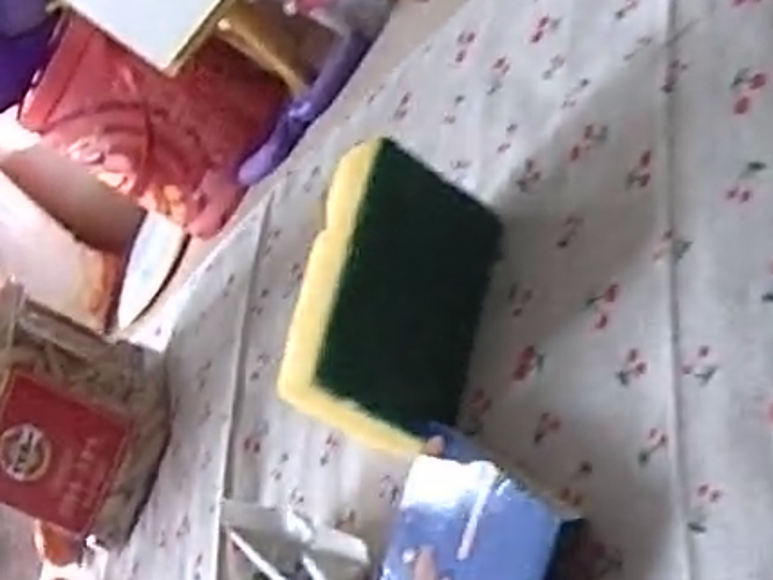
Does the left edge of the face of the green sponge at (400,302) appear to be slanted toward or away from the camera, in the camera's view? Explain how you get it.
Normal (right, down, forward): [0.49, -0.15, -0.86]
Result: Toward.
